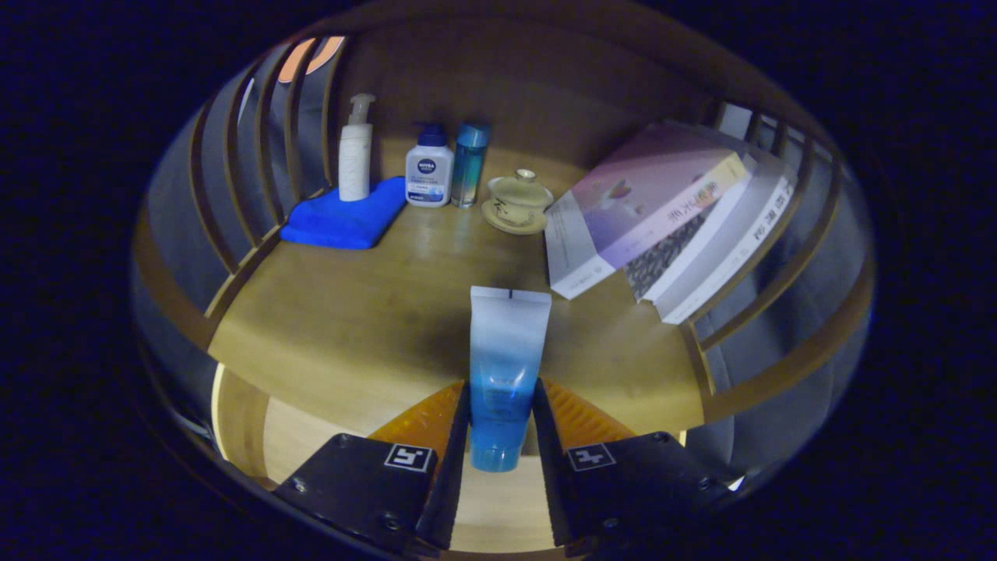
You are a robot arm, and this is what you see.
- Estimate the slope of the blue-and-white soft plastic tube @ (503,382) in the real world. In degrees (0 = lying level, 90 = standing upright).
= 37 deg.
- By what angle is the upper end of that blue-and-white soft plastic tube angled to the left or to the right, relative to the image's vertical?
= 5 deg right.
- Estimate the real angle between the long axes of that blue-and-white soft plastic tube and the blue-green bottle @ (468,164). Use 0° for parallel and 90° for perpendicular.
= 57 deg.
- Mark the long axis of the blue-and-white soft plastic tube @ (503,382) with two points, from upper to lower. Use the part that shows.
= (511,289) and (494,473)
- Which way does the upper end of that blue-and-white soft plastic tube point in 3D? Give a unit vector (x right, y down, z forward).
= [0.07, -0.99, 0.08]
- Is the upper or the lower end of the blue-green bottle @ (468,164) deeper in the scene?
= Lower.
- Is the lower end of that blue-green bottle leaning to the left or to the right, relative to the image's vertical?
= Left.
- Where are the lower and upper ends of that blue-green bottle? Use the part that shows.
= (463,207) and (475,122)
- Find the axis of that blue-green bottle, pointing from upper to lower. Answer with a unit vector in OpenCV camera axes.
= [-0.16, 0.60, 0.78]
